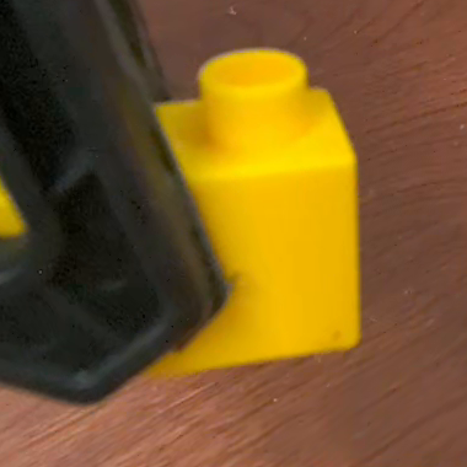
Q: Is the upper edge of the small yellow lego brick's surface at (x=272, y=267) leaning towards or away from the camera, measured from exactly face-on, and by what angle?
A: 30° towards
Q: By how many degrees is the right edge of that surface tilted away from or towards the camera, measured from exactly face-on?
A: 10° away
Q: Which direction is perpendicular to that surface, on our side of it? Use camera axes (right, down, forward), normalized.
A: (0.11, 0.46, -0.88)
